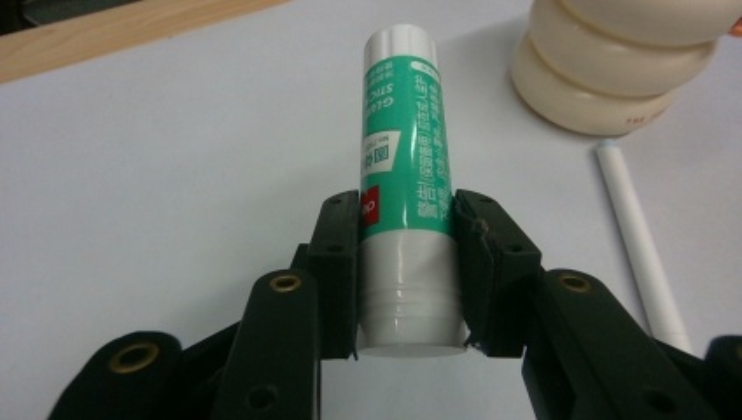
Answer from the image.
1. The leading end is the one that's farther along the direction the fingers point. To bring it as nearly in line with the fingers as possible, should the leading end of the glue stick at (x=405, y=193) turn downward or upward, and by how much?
Turn it 48° downward
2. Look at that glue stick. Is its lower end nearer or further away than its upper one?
Nearer
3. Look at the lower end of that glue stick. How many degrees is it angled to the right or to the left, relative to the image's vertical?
2° to the right
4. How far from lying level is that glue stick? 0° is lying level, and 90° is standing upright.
7°
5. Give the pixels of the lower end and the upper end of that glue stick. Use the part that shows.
(x=409, y=355) and (x=400, y=25)
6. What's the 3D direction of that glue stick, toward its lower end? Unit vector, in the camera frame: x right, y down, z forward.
[-0.01, 0.91, -0.42]
